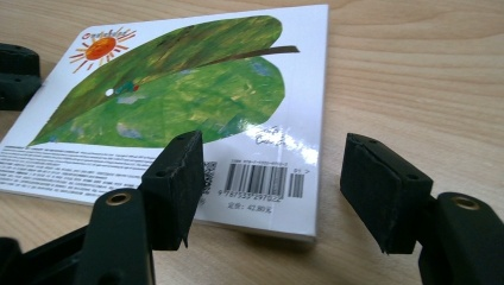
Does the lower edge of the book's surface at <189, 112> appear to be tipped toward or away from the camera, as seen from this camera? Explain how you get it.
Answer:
Normal (right, down, forward): x=-0.19, y=-0.51, z=-0.84
Result: Toward the camera.
